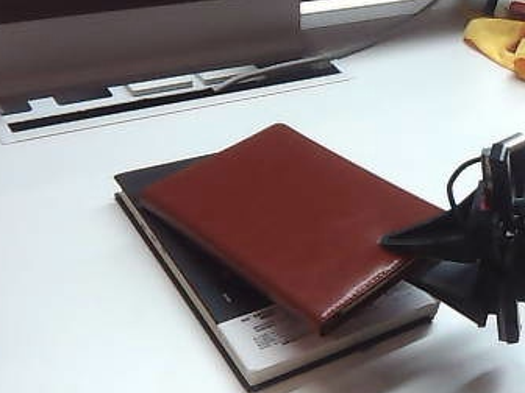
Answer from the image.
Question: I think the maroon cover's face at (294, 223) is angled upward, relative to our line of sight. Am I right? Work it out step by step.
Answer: Normal (right, down, forward): (-0.11, -0.80, -0.59)
Result: Yes

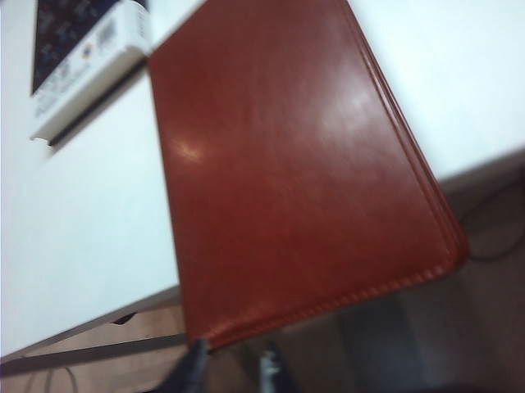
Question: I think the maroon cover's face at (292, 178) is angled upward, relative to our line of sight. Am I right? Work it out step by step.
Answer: Normal (right, down, forward): (-0.61, -0.19, -0.77)
Result: Yes

